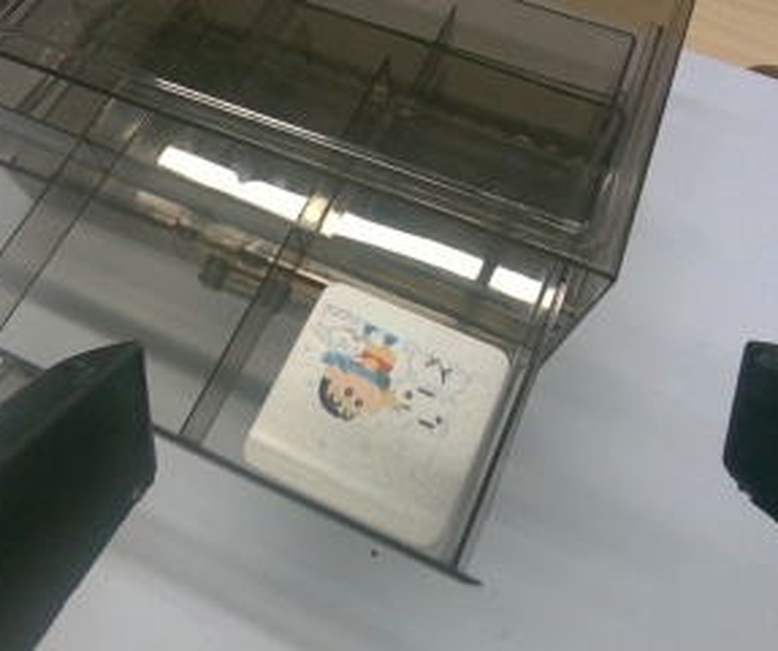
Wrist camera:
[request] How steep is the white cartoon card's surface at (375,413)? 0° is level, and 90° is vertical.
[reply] 1°
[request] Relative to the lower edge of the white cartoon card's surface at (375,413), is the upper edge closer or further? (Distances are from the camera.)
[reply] further
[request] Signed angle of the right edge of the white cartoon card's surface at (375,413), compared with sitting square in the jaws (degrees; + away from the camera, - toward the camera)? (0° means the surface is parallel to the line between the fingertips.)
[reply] -1
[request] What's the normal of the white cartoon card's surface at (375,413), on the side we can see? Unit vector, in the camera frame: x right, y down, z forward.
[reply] (0.01, -0.40, -0.92)
